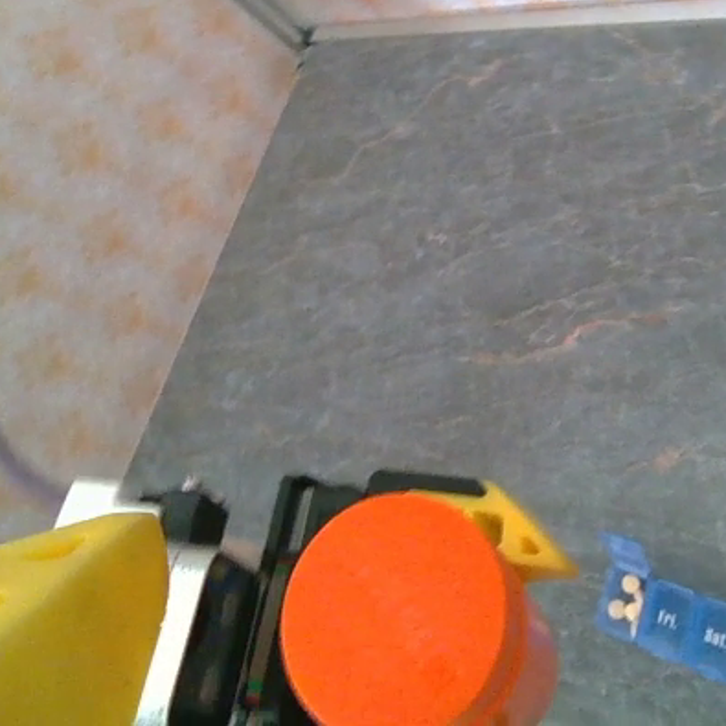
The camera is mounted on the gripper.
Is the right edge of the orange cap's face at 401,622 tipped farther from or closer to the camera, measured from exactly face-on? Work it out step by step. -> Normal (right, down, forward): (-0.25, -0.50, -0.83)
Result: Closer to the camera
